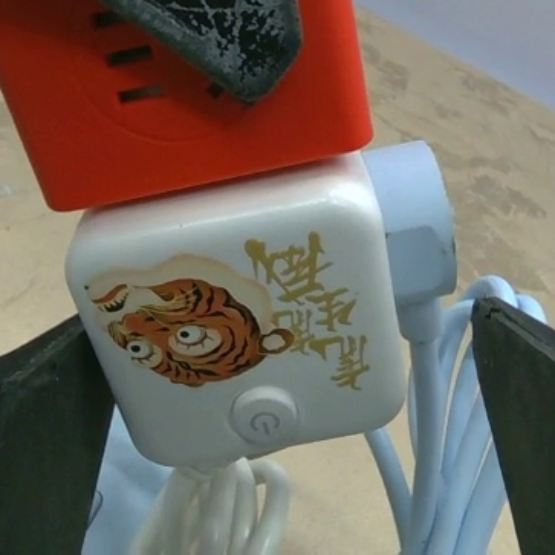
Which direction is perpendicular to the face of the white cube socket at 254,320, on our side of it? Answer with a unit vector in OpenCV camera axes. x=0.05, y=0.50, z=-0.86
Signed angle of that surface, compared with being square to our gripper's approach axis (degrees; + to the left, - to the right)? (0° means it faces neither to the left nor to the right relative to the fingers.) -5
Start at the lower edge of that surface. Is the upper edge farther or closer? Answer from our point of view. closer
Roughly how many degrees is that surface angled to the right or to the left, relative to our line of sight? right by 1°
